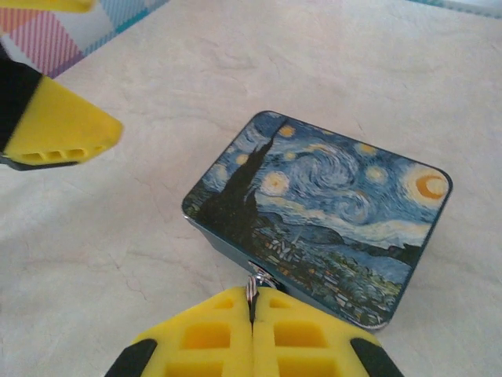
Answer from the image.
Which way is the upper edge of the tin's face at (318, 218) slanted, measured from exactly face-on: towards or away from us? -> Away.
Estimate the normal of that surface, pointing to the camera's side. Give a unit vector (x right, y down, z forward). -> x=-0.21, y=-0.53, z=-0.82
